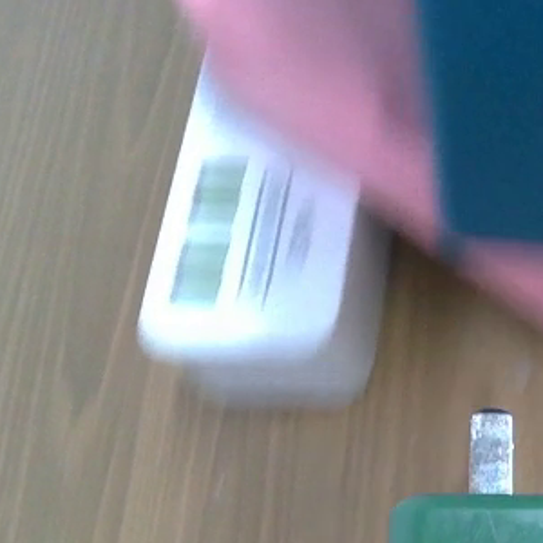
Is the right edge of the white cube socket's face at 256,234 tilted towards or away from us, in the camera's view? Towards
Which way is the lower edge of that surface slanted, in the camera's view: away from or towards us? Towards
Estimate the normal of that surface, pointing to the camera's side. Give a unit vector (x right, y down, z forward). x=-0.39, y=-0.48, z=-0.79
